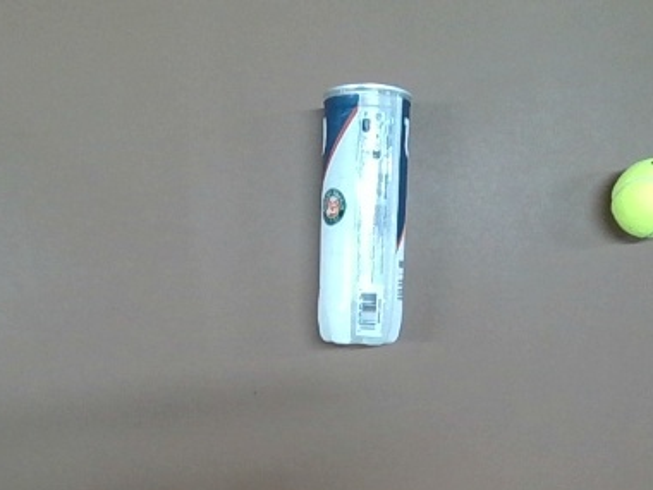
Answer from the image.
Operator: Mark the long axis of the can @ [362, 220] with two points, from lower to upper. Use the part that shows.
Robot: [353, 345] and [373, 83]
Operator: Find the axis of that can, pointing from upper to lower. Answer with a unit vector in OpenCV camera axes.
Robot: (-0.07, 1.00, -0.04)
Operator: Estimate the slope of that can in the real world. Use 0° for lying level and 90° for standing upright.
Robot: 0 degrees
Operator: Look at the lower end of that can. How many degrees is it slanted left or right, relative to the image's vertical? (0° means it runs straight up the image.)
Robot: 4 degrees left
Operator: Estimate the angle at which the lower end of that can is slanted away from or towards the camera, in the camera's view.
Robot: 5 degrees towards the camera
